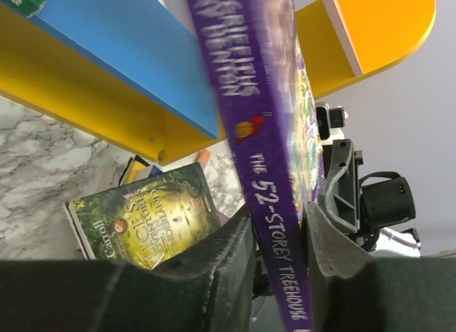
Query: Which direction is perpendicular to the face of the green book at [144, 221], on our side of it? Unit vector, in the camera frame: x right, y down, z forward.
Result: x=0.80, y=-0.23, z=-0.56
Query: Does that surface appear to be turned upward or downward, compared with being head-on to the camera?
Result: upward
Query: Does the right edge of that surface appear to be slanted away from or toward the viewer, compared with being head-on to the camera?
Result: away from the viewer
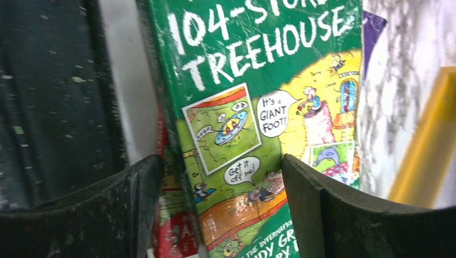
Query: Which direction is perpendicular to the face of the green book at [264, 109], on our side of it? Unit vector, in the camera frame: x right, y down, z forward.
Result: x=0.42, y=0.19, z=-0.89
